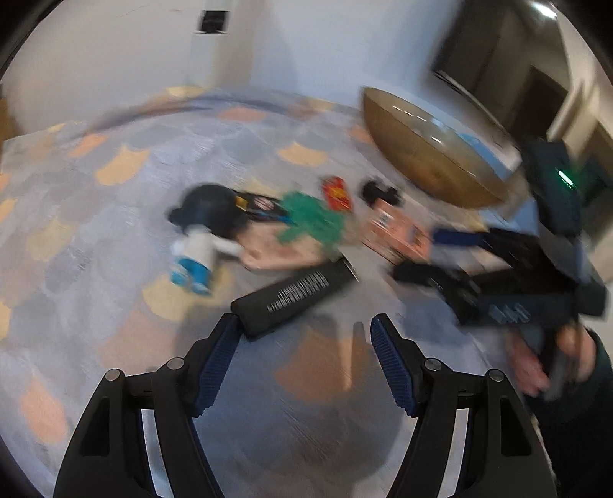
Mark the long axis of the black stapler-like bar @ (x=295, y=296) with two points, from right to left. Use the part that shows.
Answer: (x=351, y=264) and (x=238, y=325)
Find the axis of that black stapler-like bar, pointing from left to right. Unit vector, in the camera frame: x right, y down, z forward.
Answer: x=0.78, y=-0.34, z=0.52
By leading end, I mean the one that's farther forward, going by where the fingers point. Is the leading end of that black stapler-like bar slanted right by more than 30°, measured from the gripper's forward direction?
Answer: Yes
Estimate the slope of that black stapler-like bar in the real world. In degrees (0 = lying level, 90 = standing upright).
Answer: 1°
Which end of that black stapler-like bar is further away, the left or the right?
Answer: The right end
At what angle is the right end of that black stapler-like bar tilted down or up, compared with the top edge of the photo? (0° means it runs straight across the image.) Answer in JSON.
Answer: {"direction": "up", "degrees": 28}
